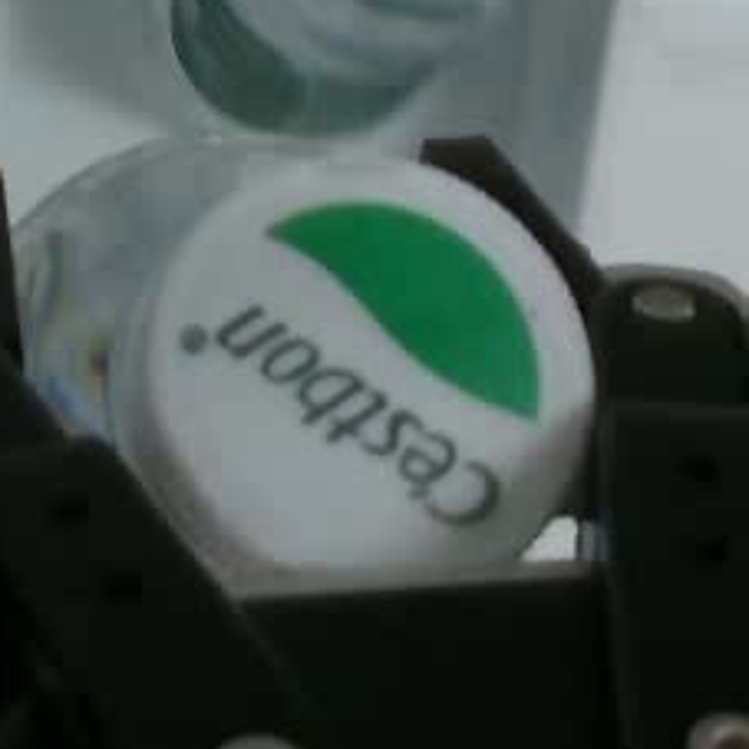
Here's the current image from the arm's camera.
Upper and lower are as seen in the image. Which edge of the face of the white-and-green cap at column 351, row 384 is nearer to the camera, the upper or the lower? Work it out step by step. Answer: Normal (right, down, forward): (0.02, -0.49, -0.87)
Result: Lower
